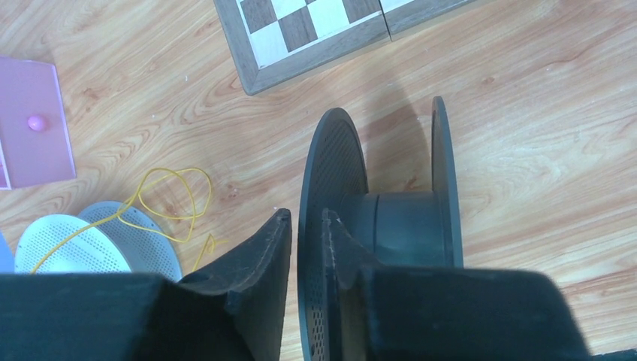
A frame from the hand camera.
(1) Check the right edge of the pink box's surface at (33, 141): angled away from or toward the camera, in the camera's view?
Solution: away from the camera
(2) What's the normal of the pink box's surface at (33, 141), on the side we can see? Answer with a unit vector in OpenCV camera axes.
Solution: (0.96, -0.02, -0.27)
